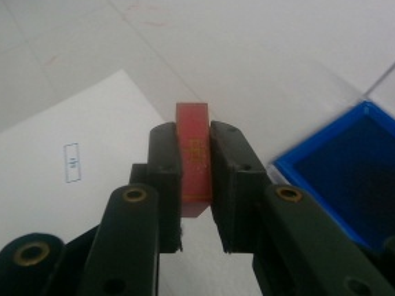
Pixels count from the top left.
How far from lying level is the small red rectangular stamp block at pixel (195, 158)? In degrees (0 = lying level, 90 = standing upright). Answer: 3°
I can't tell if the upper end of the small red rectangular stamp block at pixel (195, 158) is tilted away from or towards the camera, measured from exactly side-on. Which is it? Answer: Away from the camera
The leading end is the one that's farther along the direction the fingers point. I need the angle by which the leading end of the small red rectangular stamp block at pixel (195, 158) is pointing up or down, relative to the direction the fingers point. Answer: 44° up
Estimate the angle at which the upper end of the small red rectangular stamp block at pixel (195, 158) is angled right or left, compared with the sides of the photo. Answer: 4° left
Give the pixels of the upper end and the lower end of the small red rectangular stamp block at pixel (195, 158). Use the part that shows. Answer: (191, 102) and (199, 216)
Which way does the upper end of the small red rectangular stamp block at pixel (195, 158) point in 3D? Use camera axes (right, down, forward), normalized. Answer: [-0.07, -0.90, 0.42]
